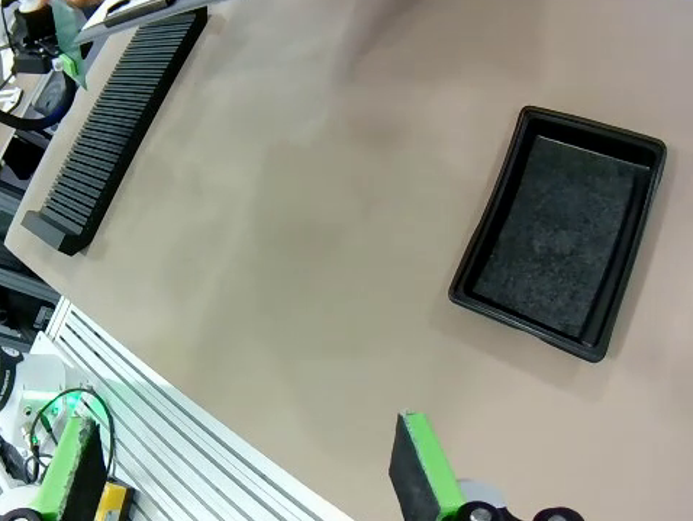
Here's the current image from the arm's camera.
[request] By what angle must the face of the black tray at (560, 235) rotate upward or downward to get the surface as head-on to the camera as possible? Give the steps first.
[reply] Normal (right, down, forward): (-0.42, -0.33, -0.84)
Result: turn it 22° down
